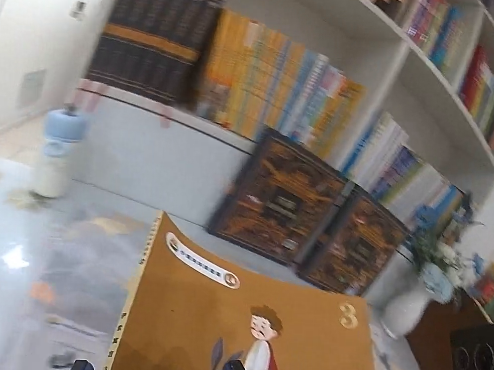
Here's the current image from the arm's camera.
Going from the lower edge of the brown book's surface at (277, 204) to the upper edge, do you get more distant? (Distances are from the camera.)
No.

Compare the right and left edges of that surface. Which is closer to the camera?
The left edge.

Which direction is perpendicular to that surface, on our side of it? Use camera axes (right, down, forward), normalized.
(0.19, 0.39, -0.90)

